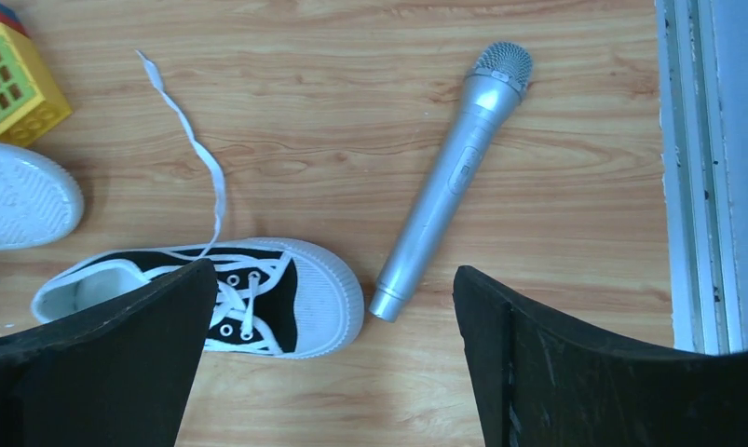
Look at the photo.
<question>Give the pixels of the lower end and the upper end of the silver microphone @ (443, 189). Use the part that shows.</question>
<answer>(380, 318) and (514, 43)</answer>
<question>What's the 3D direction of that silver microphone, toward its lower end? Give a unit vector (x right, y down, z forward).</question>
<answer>(-0.44, 0.90, 0.01)</answer>
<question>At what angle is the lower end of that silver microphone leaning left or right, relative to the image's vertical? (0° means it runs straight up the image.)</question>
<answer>26° left</answer>
